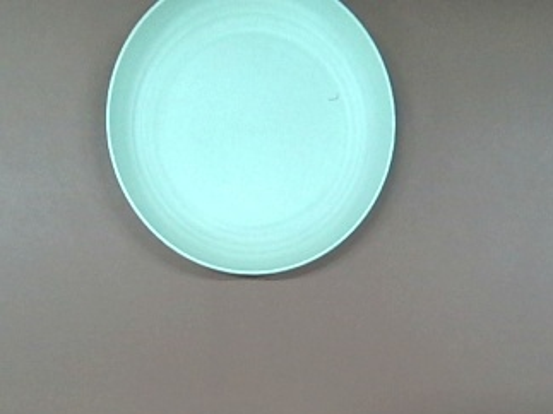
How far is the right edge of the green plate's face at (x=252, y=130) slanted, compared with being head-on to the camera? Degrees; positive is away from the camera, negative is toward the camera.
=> 0
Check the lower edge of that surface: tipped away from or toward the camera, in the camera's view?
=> toward the camera
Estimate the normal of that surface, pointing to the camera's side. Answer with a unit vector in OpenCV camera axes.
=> [0.04, -0.09, -1.00]
